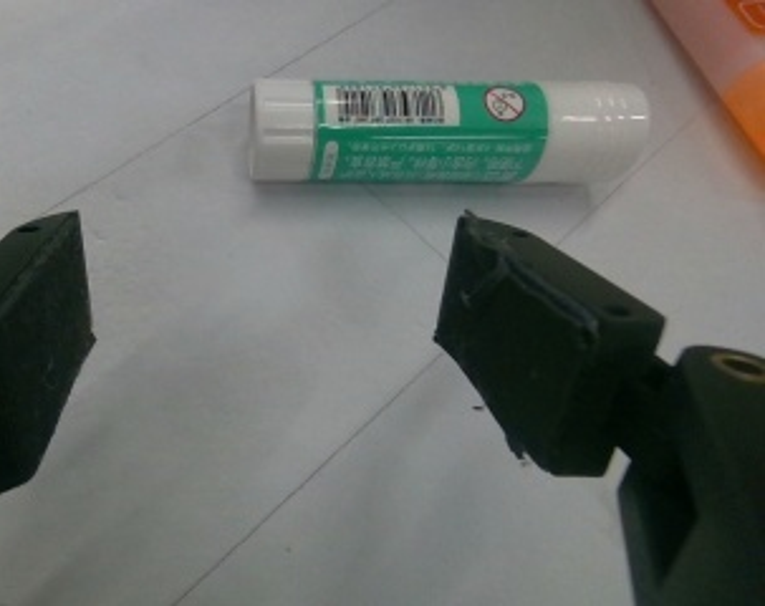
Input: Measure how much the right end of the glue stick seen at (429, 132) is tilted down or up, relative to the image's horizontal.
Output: 0°
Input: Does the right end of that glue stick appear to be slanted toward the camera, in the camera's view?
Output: no
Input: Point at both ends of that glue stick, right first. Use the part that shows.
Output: (647, 133) and (251, 132)
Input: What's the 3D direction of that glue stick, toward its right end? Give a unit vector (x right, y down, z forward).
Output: x=0.96, y=-0.01, z=0.30
